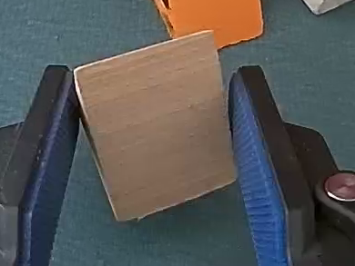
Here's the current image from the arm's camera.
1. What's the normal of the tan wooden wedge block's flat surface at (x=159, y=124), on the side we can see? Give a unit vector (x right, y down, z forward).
(0.30, 0.45, -0.84)
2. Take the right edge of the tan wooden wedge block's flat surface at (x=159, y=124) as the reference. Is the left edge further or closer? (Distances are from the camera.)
closer
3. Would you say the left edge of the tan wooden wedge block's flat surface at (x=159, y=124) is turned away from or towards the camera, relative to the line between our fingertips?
towards the camera
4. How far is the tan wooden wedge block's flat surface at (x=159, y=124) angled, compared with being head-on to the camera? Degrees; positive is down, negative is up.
27
